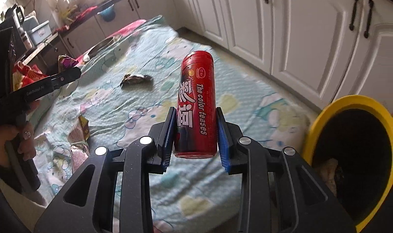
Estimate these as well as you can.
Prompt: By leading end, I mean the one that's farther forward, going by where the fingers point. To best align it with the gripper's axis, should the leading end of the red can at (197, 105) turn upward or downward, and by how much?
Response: turn it 38° downward

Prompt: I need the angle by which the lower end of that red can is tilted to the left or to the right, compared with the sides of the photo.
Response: 0°

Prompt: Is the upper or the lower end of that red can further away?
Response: the upper end

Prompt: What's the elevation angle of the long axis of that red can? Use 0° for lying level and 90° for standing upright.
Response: 11°

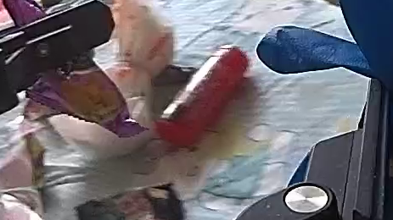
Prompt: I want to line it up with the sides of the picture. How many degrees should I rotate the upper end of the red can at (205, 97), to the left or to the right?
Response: turn it 38° to the left

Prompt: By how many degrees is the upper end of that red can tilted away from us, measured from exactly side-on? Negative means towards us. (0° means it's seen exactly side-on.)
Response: 30

